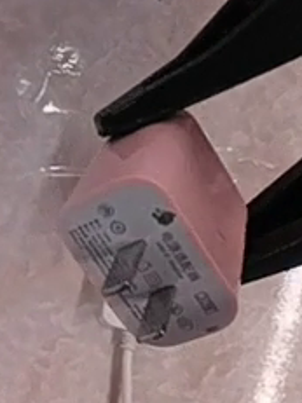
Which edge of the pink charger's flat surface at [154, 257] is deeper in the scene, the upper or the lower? lower
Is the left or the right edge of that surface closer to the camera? right
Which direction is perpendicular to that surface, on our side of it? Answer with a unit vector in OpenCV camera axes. [-0.18, 0.44, -0.88]
